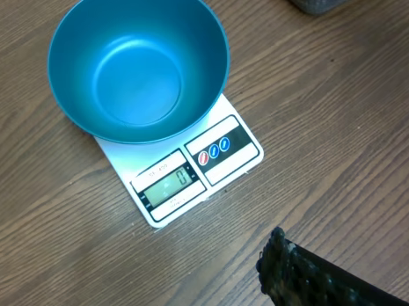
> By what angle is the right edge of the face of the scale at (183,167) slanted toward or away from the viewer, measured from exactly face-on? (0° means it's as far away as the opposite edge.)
9° away
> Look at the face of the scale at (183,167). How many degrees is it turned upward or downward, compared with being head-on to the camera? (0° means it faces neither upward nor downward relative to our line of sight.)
5° up
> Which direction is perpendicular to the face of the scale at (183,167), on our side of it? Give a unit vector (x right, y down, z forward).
x=0.22, y=-0.14, z=-0.97
